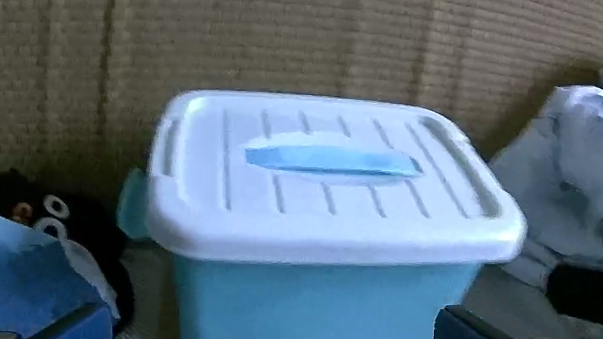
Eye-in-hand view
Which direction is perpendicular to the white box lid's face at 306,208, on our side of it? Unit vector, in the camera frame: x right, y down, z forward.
(0.16, -0.84, -0.52)
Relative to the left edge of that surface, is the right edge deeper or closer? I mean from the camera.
Deeper.
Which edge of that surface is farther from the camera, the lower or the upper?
Upper.
